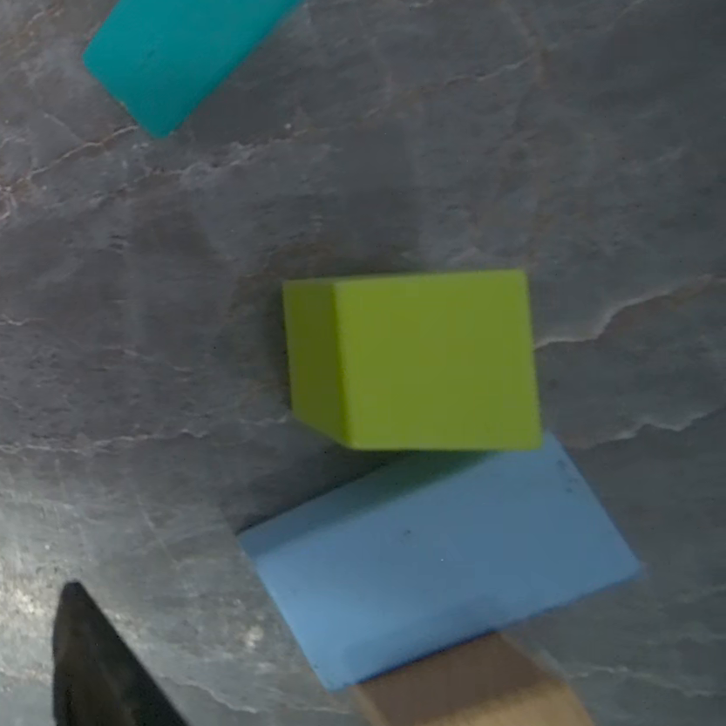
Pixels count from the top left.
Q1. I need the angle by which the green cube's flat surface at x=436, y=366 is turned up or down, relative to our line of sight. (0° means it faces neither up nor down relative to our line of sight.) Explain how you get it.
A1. Normal (right, down, forward): (0.39, 0.09, -0.92)
Result: 6 degrees down

